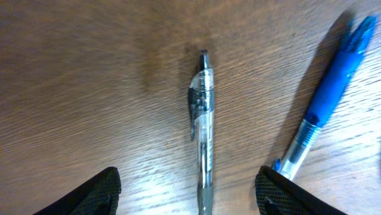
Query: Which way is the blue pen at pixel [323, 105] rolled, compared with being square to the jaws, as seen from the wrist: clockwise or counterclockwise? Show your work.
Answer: Ends: lower [283, 176]; upper [373, 16]
Axis, upper to lower (right, down, forward): x=-0.18, y=0.87, z=0.45
Fingers: x=0.00, y=-0.44, z=0.90
Result: CW.
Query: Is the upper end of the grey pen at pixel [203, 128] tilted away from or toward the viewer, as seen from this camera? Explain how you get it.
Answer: Ends: upper [200, 50]; lower [206, 214]
Axis, lower to upper (right, down, forward): x=-0.06, y=-0.90, z=-0.44
Result: Toward.
